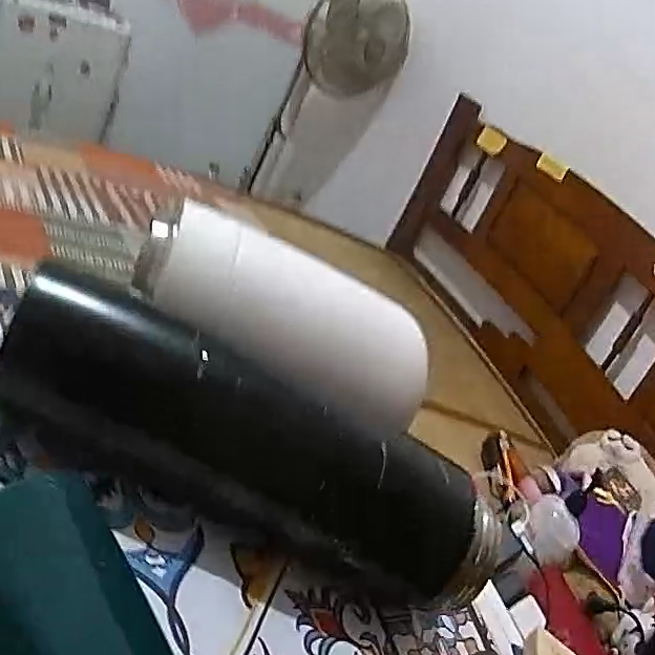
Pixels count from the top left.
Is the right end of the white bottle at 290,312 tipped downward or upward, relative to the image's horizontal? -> down
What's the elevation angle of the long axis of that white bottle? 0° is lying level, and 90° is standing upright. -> 4 deg
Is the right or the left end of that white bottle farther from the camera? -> right
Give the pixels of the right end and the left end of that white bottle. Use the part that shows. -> 423,399 and 149,237
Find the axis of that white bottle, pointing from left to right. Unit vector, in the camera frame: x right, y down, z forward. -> [0.84, 0.48, 0.25]
